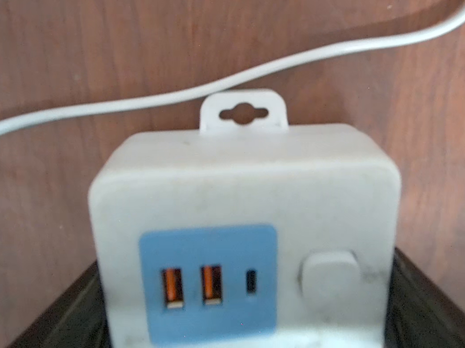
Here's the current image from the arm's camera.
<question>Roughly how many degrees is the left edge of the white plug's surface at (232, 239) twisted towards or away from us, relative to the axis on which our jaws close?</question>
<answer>4° towards.</answer>
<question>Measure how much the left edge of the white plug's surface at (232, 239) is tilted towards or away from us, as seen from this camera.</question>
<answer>0°.</answer>
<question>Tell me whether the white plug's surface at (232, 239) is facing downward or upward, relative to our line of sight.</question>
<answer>Down.</answer>
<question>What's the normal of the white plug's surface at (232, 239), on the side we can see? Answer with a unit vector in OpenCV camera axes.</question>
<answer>x=-0.01, y=0.40, z=-0.92</answer>
